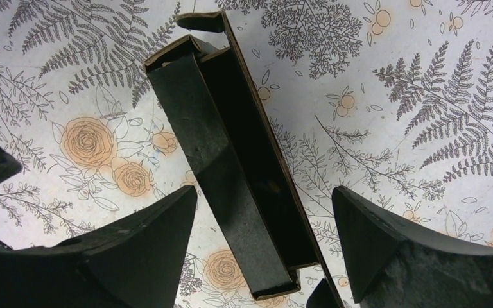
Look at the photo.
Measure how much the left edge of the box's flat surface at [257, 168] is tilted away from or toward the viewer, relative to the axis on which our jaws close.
toward the viewer by 2 degrees

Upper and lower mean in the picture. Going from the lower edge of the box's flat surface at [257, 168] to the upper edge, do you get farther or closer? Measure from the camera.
closer

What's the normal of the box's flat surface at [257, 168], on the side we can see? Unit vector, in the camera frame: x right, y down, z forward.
(-0.04, 0.21, -0.98)

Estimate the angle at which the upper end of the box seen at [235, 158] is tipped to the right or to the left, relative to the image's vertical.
to the left by 24 degrees

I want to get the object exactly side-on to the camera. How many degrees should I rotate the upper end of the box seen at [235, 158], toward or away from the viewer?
turn it away from the viewer by 13 degrees

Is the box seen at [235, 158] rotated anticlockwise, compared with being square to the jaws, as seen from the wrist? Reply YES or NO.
YES

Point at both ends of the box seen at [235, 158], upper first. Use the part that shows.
[173, 17] and [295, 294]

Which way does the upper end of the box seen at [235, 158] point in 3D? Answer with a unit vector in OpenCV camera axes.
(-0.39, -0.90, -0.18)

